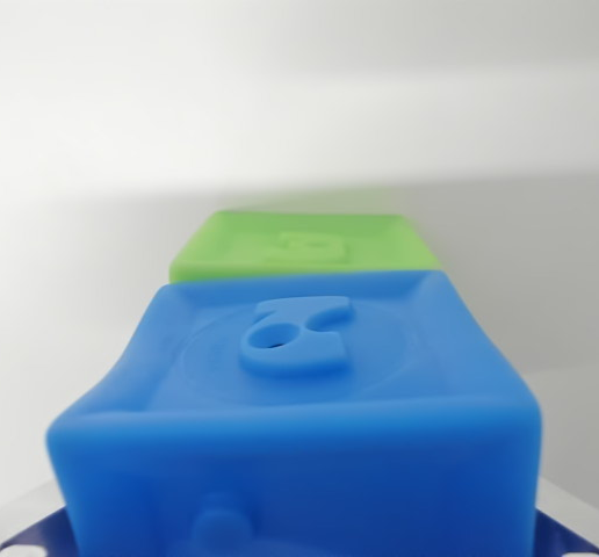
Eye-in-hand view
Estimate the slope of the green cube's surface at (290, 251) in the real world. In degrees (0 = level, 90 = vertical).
88°.

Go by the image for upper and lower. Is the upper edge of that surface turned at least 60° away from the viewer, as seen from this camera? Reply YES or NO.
YES

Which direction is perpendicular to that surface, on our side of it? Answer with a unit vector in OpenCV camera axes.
x=0.04, y=-0.95, z=-0.32

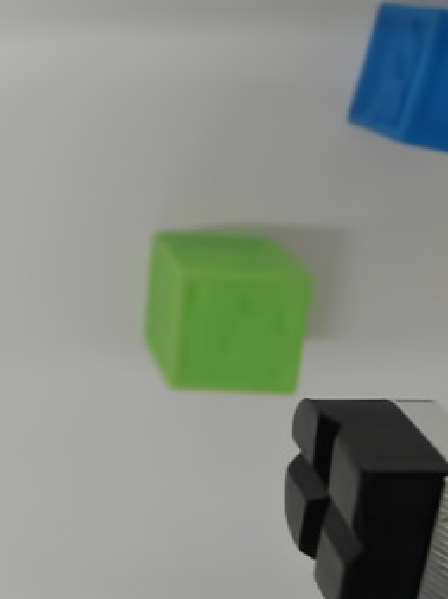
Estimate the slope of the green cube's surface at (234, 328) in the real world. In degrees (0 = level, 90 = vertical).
2°.

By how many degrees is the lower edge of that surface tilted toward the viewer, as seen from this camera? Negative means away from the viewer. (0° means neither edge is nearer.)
-21

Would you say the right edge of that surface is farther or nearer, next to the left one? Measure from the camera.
Farther.

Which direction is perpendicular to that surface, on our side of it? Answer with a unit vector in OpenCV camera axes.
x=0.23, y=0.32, z=-0.92

